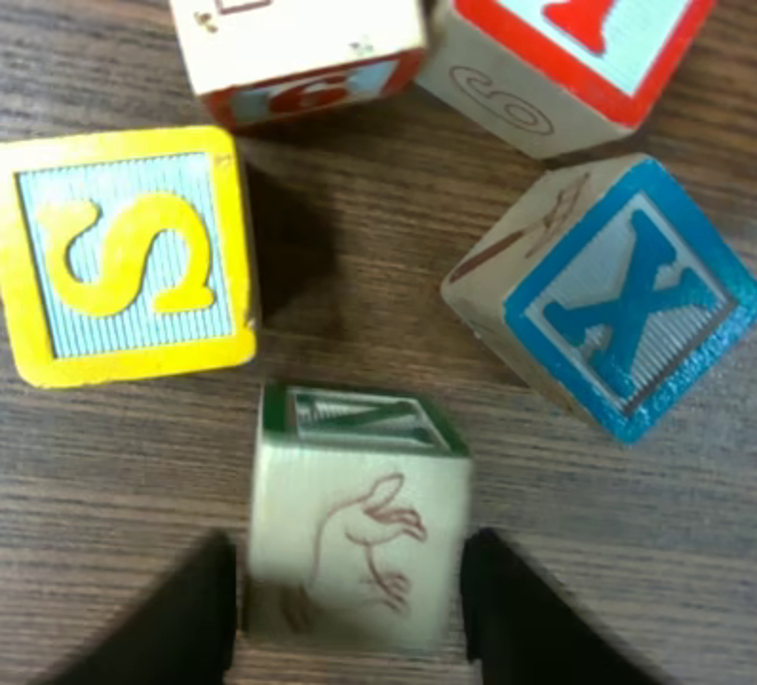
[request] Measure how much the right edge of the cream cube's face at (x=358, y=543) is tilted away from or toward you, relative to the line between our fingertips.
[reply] away by 5°
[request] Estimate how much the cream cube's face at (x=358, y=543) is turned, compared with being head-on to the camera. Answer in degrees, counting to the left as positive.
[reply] -6
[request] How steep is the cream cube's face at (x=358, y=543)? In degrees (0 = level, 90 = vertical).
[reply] 3°
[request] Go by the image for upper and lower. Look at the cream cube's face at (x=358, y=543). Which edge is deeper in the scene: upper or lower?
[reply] lower
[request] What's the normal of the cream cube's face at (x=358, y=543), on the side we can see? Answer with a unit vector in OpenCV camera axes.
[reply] (0.12, 0.12, -0.99)
